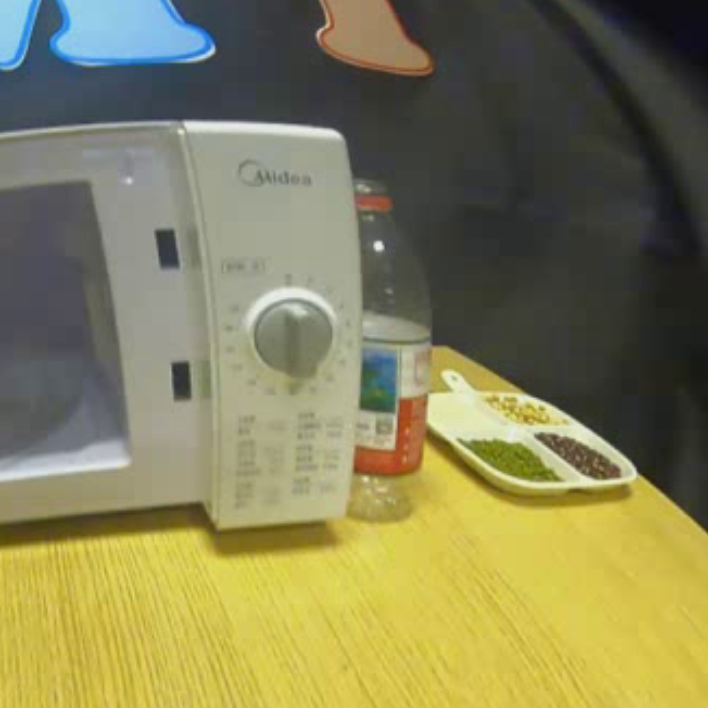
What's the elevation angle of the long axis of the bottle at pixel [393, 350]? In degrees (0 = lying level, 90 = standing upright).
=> 85 deg
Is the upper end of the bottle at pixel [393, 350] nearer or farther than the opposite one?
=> nearer
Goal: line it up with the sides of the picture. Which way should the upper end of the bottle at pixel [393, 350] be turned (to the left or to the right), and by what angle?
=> 0 deg
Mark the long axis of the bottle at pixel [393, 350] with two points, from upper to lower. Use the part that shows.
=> [380, 181] and [379, 522]
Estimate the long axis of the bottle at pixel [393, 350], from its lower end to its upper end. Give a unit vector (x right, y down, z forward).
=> x=0.06, y=-0.97, z=-0.25
